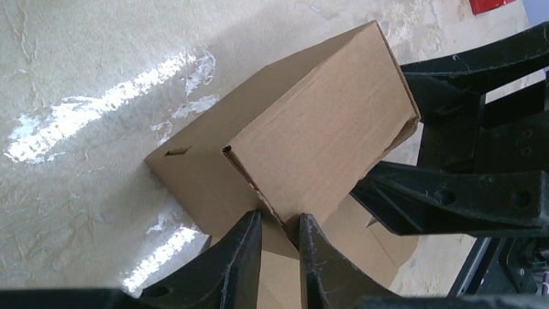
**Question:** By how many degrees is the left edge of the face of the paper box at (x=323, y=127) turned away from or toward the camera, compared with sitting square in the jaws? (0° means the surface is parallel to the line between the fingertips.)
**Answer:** 37° toward the camera

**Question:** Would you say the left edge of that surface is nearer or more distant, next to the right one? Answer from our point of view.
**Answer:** Nearer

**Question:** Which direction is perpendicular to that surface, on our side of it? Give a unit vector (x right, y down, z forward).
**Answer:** [0.56, -0.04, -0.83]

